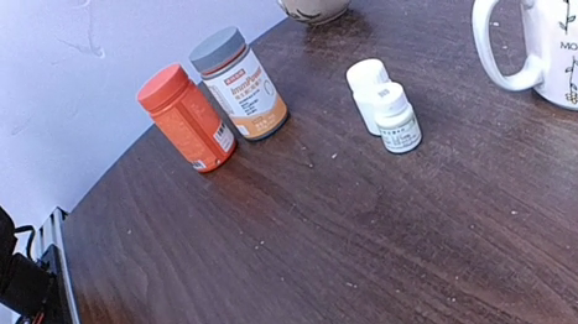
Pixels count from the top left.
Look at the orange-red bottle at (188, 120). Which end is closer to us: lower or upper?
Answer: upper
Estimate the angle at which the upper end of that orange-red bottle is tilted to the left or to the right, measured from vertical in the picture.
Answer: 38° left
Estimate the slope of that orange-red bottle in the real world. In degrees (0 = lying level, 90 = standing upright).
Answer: 89°
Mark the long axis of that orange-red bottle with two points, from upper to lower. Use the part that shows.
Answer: (154, 76) and (222, 163)
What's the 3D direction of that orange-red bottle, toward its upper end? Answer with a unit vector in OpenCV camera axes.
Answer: (-0.46, -0.70, -0.55)
